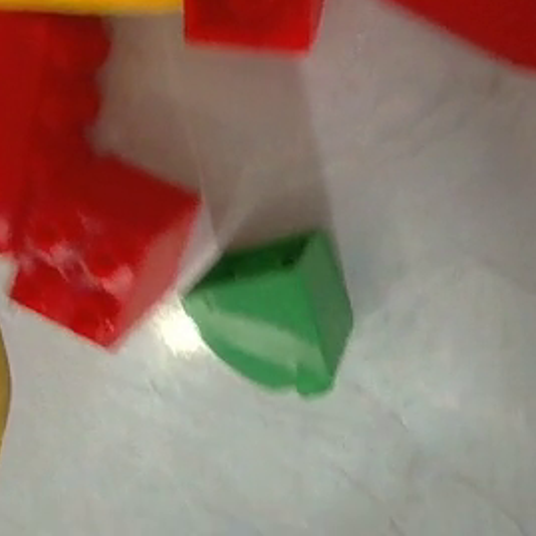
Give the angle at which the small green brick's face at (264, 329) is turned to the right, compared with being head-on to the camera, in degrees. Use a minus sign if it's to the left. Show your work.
Normal (right, down, forward): [-0.25, 0.35, -0.90]
Result: -16
